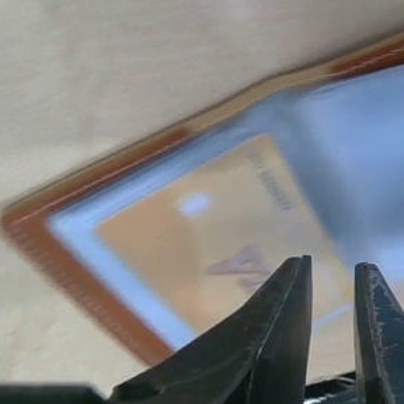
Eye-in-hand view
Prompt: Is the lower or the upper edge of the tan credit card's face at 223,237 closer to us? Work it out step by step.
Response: Normal (right, down, forward): [0.13, 0.61, -0.78]
Result: upper

